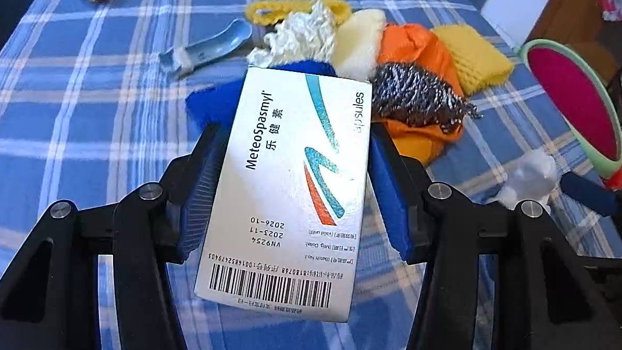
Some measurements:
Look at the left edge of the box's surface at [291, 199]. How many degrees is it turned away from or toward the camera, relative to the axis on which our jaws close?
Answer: 0 deg
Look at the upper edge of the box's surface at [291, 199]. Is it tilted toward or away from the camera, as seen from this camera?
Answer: away
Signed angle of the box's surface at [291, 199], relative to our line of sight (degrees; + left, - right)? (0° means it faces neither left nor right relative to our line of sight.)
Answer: 0
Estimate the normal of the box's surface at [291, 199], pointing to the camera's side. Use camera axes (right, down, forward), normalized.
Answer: x=0.05, y=-0.28, z=-0.96
